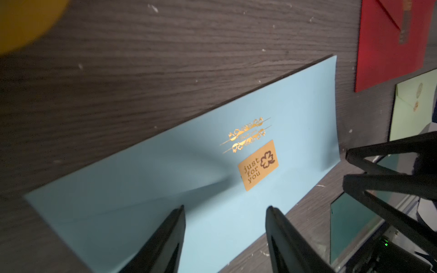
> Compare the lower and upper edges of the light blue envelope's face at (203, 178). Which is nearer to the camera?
the upper edge
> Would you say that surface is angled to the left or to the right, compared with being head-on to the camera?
to the right
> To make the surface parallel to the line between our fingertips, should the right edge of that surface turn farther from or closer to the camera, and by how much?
turn it closer to the camera by 28 degrees
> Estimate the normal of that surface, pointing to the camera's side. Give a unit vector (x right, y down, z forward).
(0.45, 0.22, -0.87)
